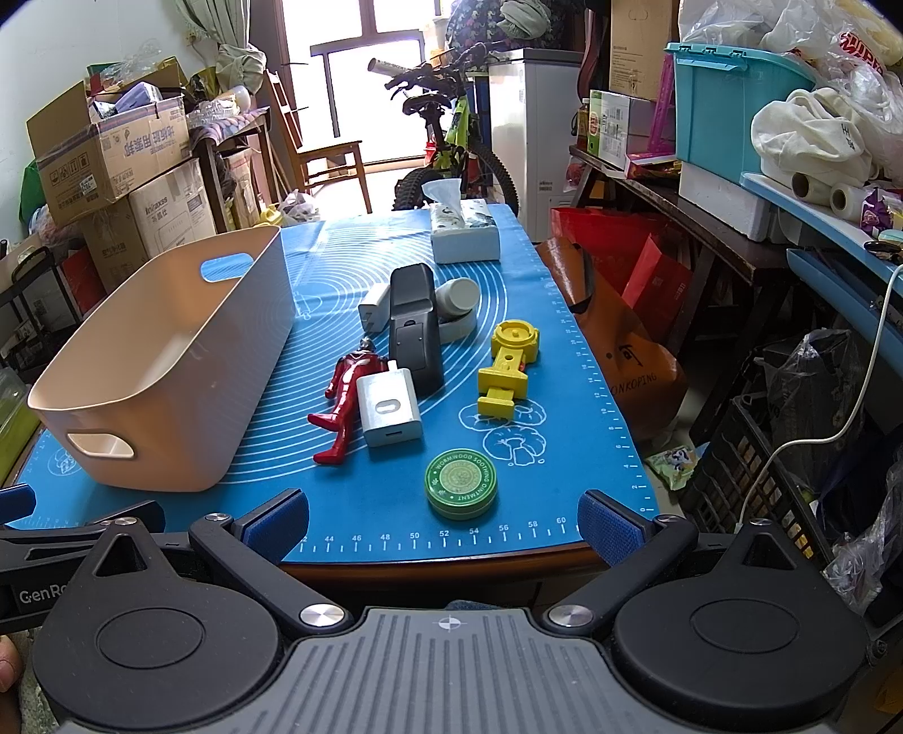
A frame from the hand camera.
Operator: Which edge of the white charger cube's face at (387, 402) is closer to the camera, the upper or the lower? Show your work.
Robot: Normal (right, down, forward): (-0.01, -0.60, -0.80)
Result: The lower edge.
